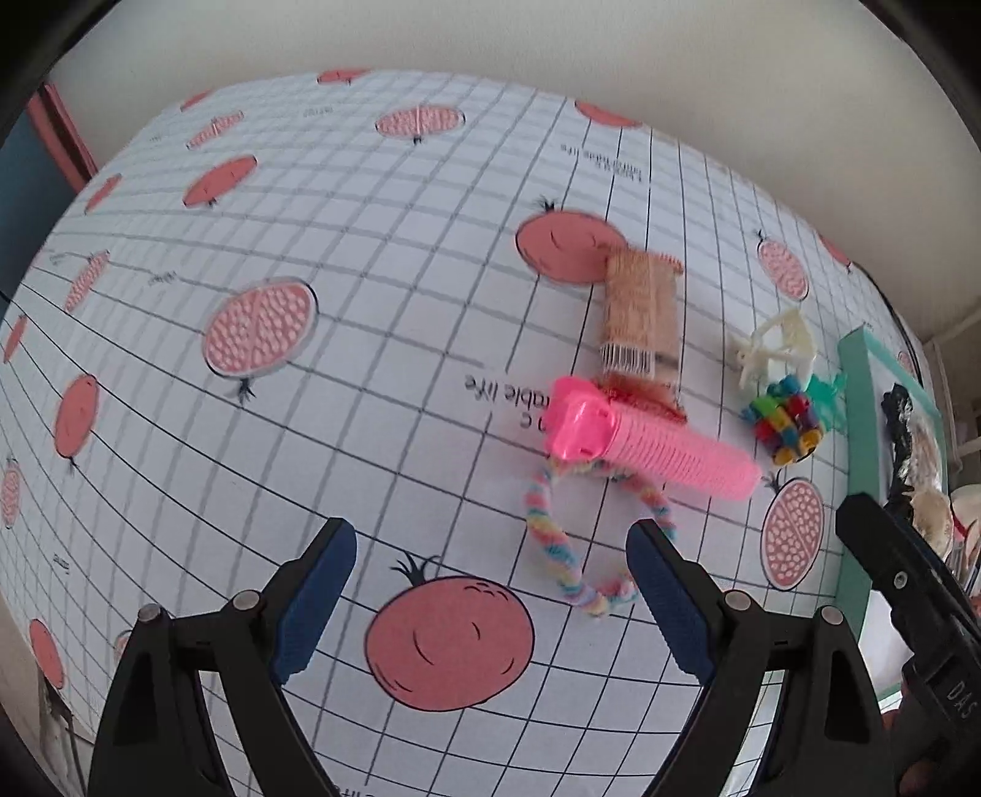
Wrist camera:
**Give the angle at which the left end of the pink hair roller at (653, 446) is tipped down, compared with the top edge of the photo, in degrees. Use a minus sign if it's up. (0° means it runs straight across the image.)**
-18

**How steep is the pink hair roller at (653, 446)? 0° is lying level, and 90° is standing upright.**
4 degrees

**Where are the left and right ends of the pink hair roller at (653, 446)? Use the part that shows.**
(544, 412) and (759, 482)

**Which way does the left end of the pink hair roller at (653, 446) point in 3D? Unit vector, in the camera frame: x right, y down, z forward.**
x=-0.96, y=-0.29, z=-0.06

